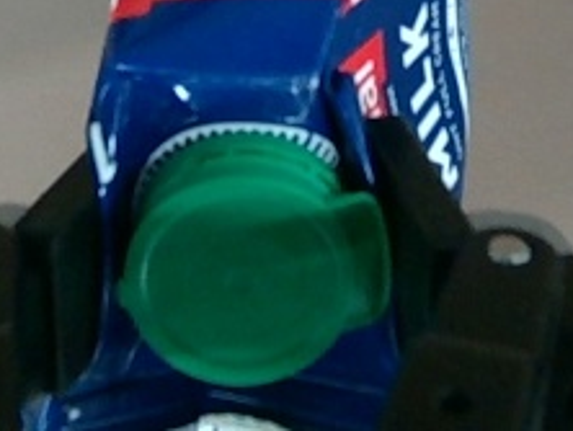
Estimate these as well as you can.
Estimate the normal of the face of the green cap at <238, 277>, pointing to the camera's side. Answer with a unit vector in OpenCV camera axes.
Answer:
[-0.03, 0.43, -0.90]
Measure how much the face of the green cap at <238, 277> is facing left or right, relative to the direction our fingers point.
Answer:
0 degrees.
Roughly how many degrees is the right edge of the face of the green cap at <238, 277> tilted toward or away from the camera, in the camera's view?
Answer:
5 degrees toward the camera.
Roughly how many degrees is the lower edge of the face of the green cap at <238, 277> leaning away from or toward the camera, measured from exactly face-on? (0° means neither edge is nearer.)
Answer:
28 degrees away from the camera.
